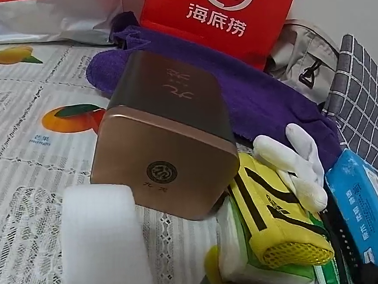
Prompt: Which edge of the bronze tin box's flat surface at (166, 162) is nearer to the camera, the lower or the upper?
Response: upper

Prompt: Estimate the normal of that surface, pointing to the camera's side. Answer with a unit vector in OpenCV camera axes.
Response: (0.04, 0.54, -0.84)

